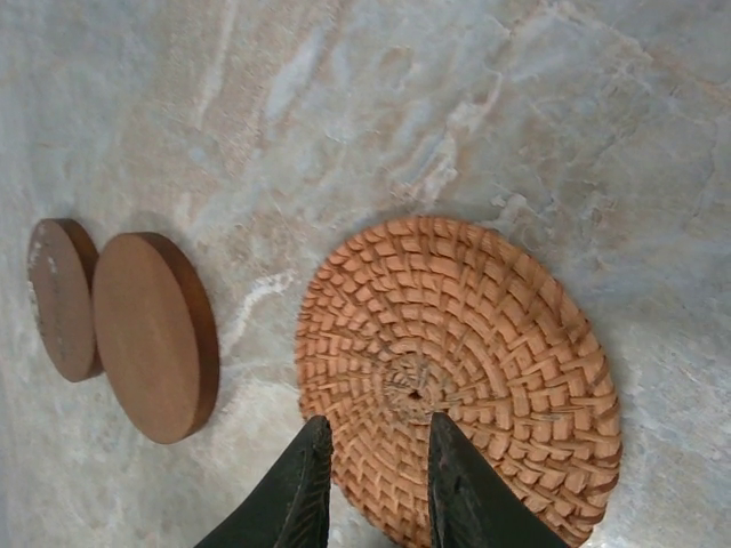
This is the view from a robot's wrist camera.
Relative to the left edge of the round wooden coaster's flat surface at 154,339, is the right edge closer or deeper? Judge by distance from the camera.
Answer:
Closer
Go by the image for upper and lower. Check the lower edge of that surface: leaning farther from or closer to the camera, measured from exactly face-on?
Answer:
Farther
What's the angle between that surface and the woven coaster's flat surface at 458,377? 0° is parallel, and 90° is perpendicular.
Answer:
1°
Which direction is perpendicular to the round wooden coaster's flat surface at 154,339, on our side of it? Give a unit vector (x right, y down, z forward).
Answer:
(-0.60, 0.14, -0.79)
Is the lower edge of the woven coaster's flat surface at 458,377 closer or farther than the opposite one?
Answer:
Farther
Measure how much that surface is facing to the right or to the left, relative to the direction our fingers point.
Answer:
Left by 38°
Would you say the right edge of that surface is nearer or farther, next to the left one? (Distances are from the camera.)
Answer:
Nearer
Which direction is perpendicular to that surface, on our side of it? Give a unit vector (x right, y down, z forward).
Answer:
(-0.61, 0.12, -0.78)
